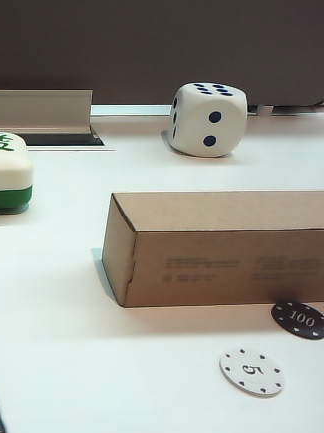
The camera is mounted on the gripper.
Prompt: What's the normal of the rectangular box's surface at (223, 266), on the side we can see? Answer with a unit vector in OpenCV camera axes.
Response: (0.35, 0.46, -0.82)

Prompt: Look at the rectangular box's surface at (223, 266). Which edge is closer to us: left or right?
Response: The left edge

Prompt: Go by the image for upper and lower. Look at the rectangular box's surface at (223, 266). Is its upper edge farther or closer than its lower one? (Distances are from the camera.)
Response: Closer

